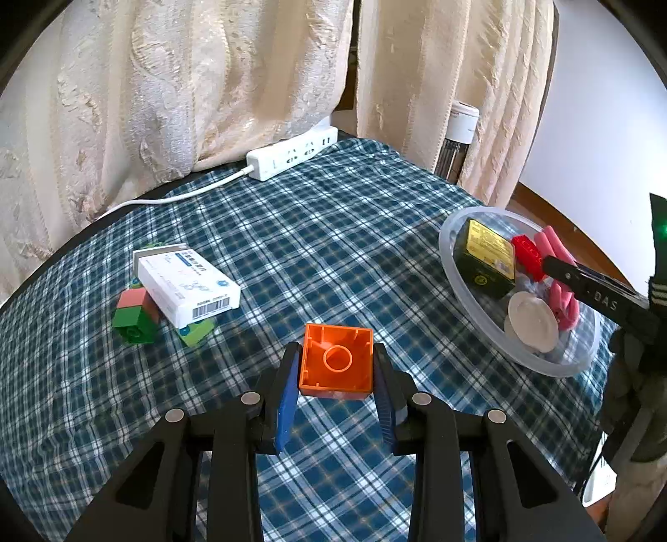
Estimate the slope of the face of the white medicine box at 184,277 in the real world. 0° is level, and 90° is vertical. 31°
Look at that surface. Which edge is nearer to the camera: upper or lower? The lower edge
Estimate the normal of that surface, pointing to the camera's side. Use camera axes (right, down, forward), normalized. (0.34, -0.87, -0.35)
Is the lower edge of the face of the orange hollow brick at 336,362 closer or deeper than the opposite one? Closer
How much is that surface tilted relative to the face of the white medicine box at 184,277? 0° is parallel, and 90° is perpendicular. 38°
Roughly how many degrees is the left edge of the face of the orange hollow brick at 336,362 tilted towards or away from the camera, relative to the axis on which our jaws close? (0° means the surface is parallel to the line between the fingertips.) 1° towards the camera
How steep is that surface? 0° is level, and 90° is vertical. 8°
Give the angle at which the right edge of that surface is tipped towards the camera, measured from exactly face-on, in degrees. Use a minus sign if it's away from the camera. -2
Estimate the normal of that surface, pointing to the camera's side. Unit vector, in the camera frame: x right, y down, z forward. (0.03, -0.56, -0.83)
